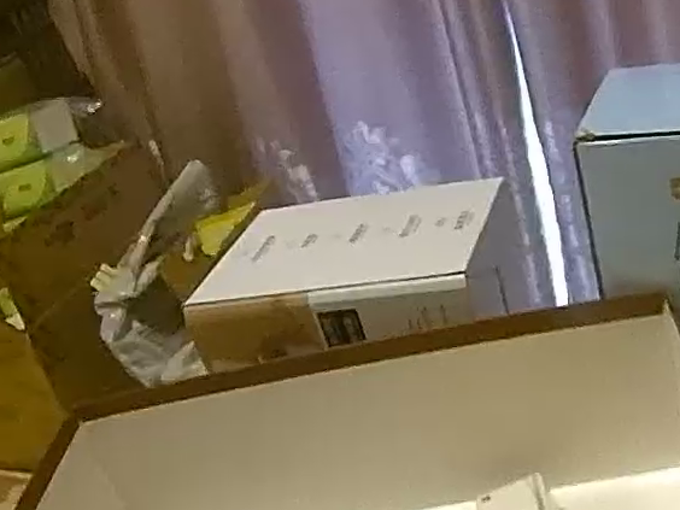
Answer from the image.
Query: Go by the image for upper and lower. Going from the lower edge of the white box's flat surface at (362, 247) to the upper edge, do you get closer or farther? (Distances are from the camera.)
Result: farther
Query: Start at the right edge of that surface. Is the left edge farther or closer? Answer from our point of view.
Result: farther
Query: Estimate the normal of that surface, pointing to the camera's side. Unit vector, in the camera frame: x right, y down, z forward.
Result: x=-0.29, y=-0.86, z=-0.41
